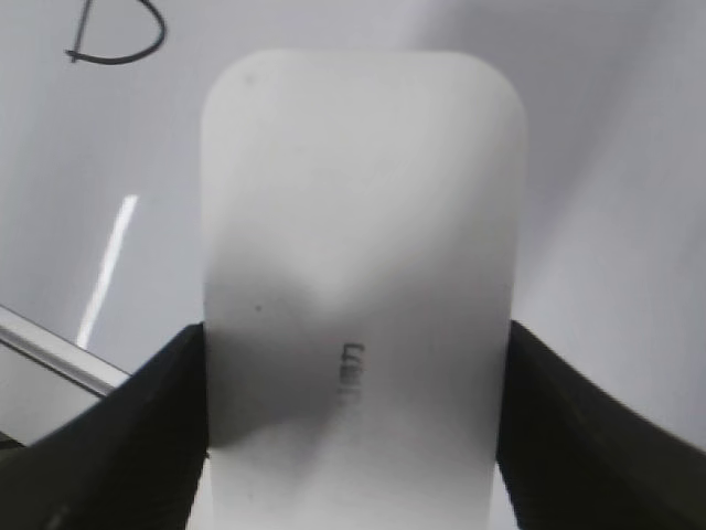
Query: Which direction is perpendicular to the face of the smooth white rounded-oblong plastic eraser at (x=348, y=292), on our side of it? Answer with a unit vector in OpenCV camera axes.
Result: [-0.03, 0.18, -0.98]
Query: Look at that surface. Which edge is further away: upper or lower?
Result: The lower edge.
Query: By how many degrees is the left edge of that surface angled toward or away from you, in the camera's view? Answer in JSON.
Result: {"direction": "away", "degrees": 2}
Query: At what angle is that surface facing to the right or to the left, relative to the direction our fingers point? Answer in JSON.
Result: {"direction": "left", "degrees": 3}
